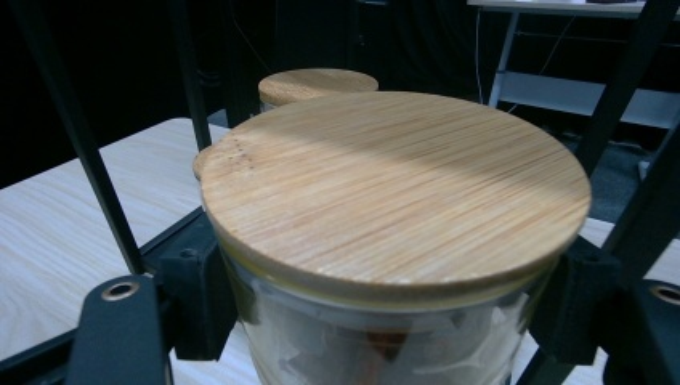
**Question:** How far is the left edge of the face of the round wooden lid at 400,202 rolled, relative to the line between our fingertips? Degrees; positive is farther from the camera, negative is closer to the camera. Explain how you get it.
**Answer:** Normal (right, down, forward): (0.00, -0.81, -0.58)
Line between the fingertips: (1.00, 0.01, 0.01)
Result: 0

